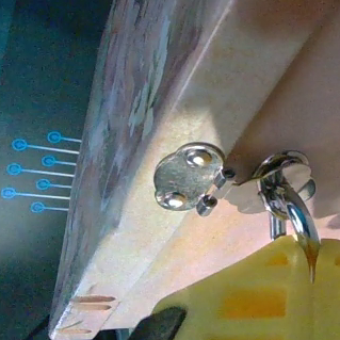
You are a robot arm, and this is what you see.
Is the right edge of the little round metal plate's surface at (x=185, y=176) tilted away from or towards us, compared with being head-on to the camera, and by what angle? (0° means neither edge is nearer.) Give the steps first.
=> Normal (right, down, forward): [-0.10, 0.80, -0.59]
Result: 7 degrees towards
